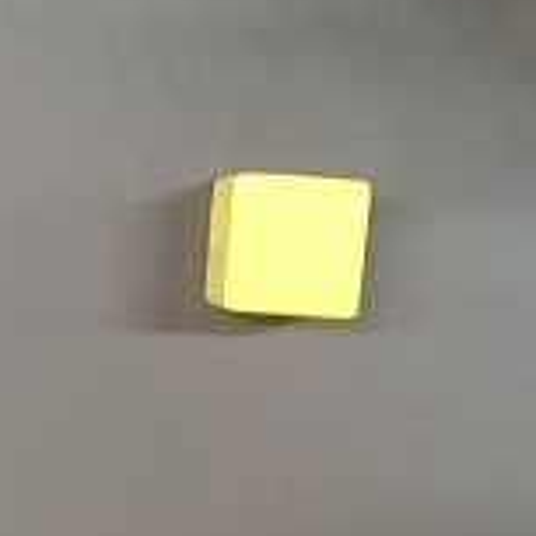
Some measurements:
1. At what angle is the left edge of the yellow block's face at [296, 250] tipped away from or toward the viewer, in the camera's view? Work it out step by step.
Normal (right, down, forward): (0.21, -0.04, -0.98)
Result: 13 deg toward the viewer
